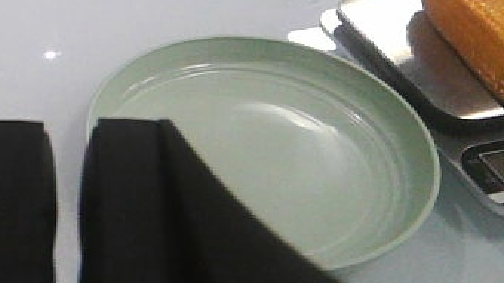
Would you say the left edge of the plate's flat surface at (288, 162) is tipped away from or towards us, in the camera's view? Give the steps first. Normal (right, down, forward): x=0.08, y=-0.73, z=-0.68
Result: Towards
